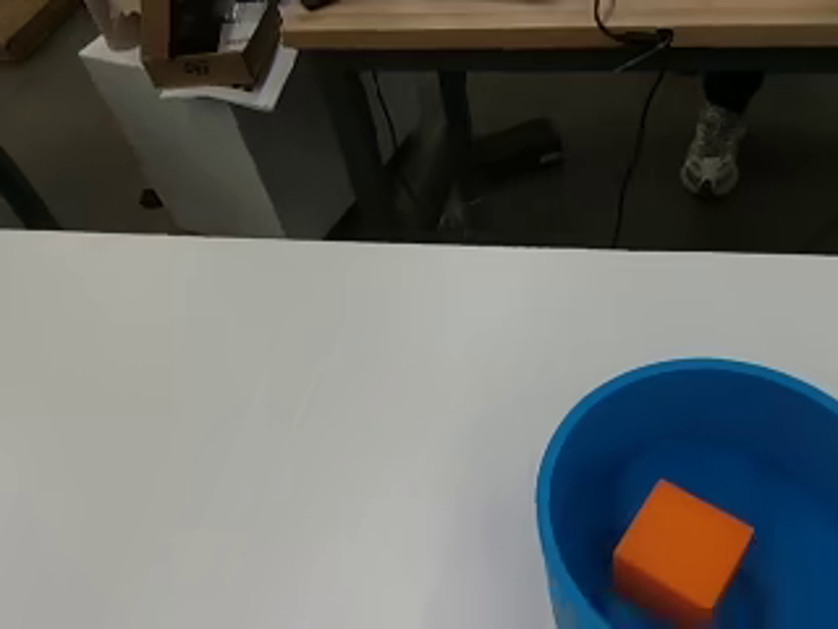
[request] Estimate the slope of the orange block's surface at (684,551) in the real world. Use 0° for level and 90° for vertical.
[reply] 1°
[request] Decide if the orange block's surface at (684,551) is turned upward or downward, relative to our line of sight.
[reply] up
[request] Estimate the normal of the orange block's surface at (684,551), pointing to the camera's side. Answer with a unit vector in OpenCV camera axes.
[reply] x=-0.19, y=-0.61, z=-0.77
